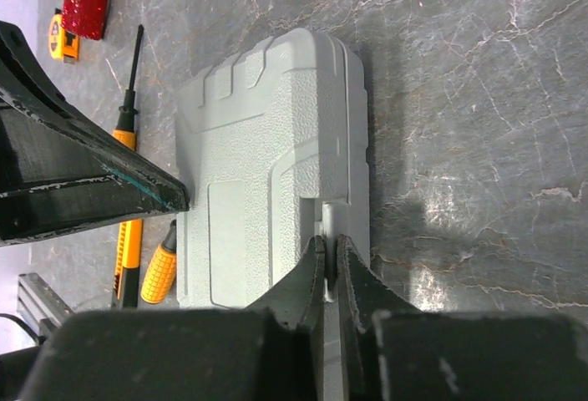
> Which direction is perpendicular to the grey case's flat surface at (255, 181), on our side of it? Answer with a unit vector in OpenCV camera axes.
(-0.71, -0.01, -0.70)
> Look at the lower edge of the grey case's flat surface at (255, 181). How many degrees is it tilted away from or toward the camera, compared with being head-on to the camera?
Toward by 5°
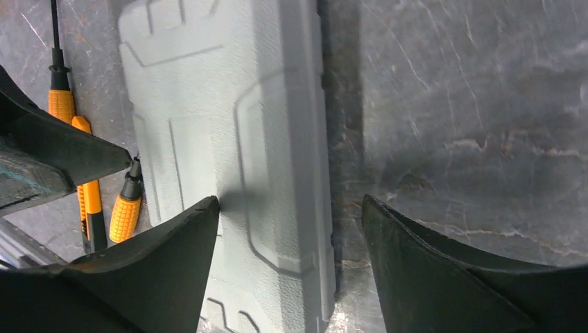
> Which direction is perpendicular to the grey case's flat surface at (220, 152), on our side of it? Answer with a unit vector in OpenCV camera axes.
(-0.52, 0.19, -0.83)
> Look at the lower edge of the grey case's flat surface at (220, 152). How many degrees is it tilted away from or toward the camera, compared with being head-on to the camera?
Away by 13°
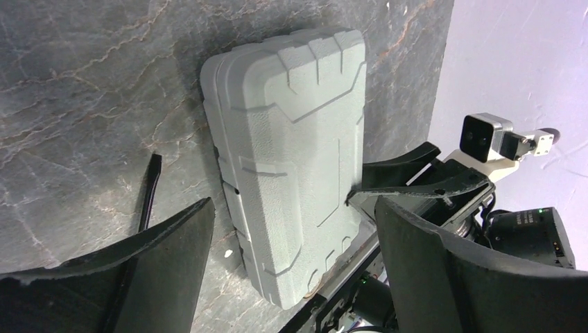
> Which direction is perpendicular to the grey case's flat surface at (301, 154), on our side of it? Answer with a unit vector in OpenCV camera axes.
(0.74, 0.30, -0.60)
